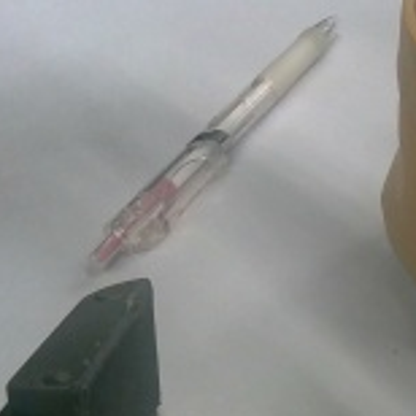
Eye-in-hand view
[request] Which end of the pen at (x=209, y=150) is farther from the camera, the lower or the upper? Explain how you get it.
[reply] Ends: lower (x=93, y=274); upper (x=332, y=19)
Axis, upper to lower (right, down, forward): (-0.58, 0.66, -0.48)
Result: The upper end
